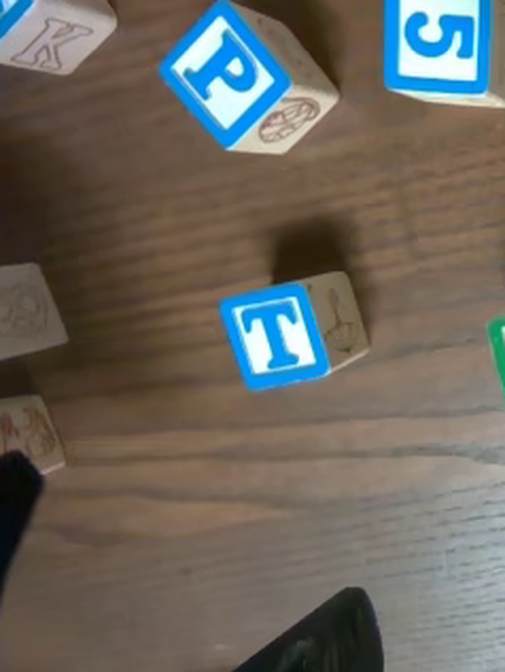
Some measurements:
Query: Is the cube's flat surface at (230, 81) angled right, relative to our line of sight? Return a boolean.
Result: False
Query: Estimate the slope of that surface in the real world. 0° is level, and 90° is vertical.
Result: 1 degree
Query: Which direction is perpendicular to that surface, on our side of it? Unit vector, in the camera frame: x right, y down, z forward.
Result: (-0.52, 0.22, -0.83)
